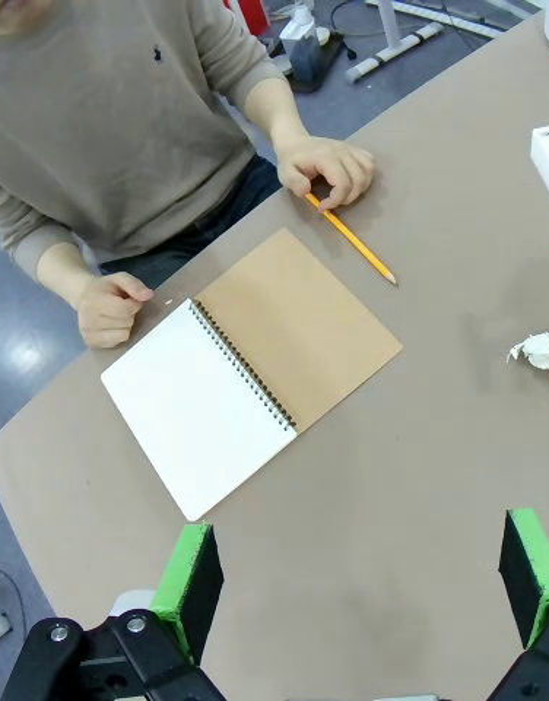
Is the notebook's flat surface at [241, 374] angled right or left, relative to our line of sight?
Left.
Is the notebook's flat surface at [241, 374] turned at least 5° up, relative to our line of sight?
Yep.
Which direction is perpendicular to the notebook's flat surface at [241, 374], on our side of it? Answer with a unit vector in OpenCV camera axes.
x=-0.25, y=-0.36, z=-0.90
